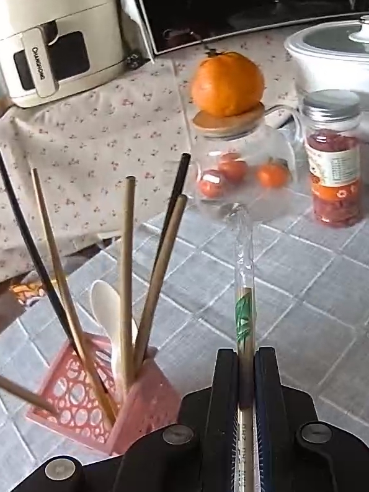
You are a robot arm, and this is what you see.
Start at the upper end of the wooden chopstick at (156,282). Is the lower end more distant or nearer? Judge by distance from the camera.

more distant

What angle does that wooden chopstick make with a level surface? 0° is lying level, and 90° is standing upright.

58 degrees

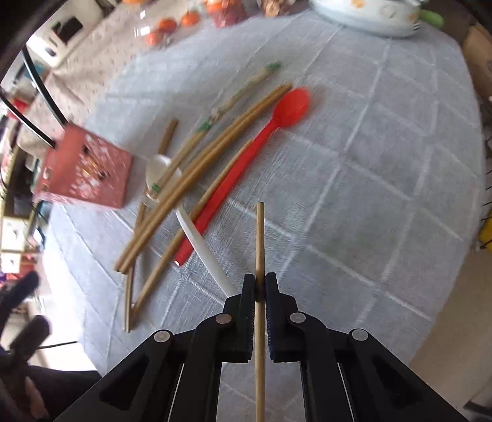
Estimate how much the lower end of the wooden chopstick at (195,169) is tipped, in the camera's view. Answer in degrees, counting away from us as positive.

7

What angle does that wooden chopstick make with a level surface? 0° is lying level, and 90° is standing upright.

1 degree

